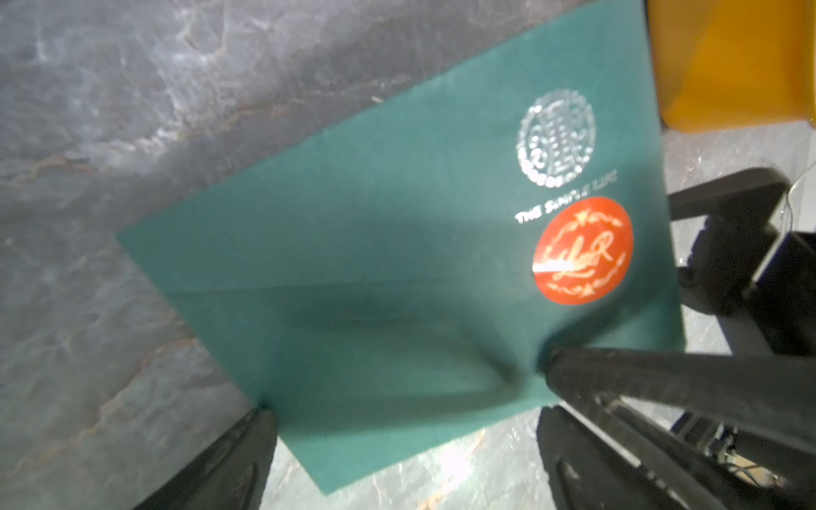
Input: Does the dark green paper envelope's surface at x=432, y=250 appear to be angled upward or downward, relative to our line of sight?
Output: Down.
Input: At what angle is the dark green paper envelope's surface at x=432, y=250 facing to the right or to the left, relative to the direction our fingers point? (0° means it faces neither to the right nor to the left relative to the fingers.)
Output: 6° right.
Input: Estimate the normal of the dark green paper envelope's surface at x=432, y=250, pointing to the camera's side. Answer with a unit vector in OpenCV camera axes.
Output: x=0.11, y=0.32, z=-0.94
